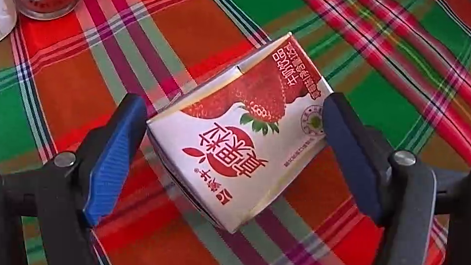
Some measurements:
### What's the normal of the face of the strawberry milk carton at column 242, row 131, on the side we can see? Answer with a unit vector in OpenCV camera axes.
(0.30, -0.22, -0.93)

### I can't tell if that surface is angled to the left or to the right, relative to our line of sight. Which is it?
To the right.

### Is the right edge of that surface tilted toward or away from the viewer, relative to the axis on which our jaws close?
Away from the viewer.

